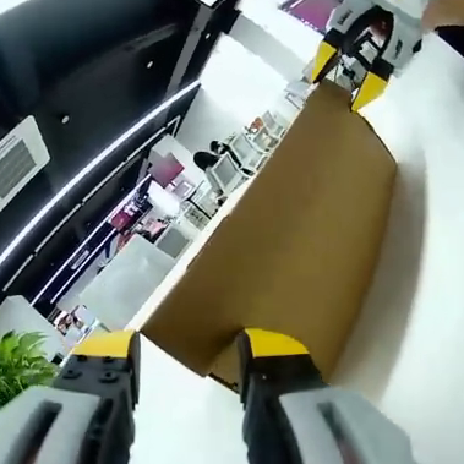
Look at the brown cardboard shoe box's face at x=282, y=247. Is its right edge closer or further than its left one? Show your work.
Normal (right, down, forward): (0.47, -0.19, -0.86)
Result: Further
